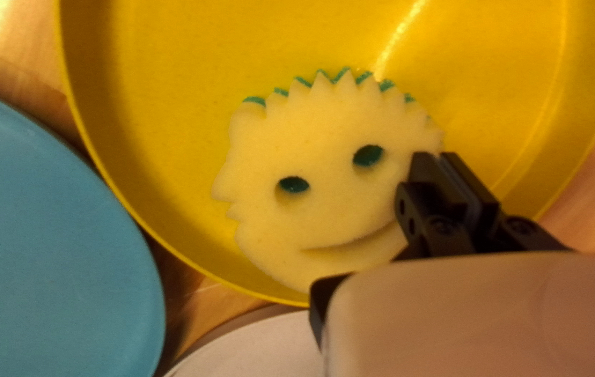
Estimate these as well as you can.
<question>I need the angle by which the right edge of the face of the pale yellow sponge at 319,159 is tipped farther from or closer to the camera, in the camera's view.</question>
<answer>Farther by 5°.</answer>
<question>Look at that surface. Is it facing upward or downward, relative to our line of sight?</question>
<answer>Down.</answer>
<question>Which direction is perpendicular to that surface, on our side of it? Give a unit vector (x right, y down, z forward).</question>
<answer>[0.03, 0.36, -0.93]</answer>
